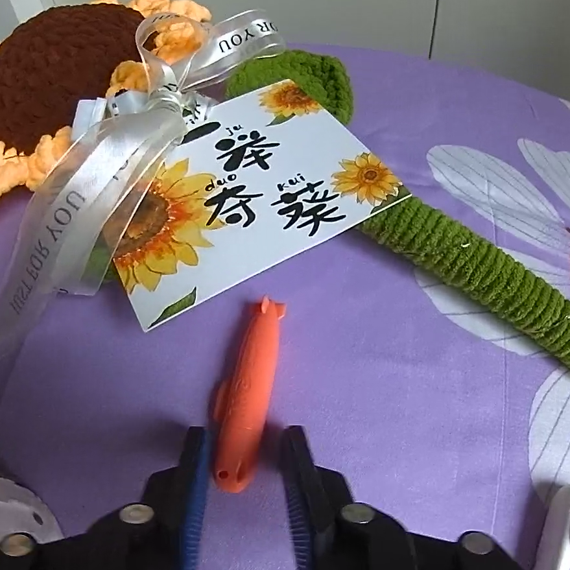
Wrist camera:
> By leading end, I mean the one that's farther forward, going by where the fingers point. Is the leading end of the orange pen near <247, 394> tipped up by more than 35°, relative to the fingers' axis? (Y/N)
Y
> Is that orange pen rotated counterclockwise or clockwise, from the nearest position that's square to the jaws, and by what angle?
Clockwise by 17°.
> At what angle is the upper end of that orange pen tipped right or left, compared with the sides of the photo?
Right by 13°.
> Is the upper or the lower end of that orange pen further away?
The upper end.
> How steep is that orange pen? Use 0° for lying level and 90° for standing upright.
0°.
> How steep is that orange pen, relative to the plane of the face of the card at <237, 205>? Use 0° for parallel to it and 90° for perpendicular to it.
7°.
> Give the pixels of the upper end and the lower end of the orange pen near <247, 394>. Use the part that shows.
<270, 298> and <224, 491>
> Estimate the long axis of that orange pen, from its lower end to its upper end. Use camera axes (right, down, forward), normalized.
[0.18, -0.83, 0.53]
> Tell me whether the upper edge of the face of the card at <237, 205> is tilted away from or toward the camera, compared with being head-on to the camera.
Away from the camera.
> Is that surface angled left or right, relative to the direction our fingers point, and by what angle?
Left by 7°.
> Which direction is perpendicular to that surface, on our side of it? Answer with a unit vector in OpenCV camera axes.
[-0.01, -0.44, -0.90]
